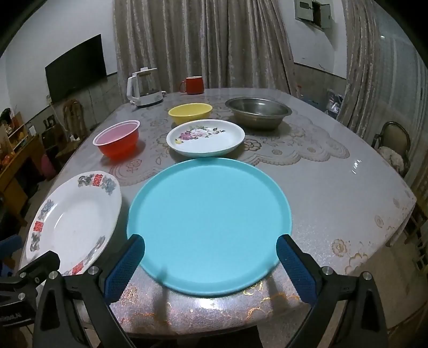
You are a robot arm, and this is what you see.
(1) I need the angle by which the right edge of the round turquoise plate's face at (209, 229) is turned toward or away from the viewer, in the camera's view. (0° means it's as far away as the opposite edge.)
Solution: 4° toward the viewer
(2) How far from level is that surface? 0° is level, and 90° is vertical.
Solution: 1°
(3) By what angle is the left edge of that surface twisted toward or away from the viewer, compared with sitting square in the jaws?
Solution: 3° away from the viewer
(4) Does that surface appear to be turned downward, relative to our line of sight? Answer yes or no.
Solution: no
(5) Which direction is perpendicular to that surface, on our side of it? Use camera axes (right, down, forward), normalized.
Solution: [-0.04, -0.76, -0.65]
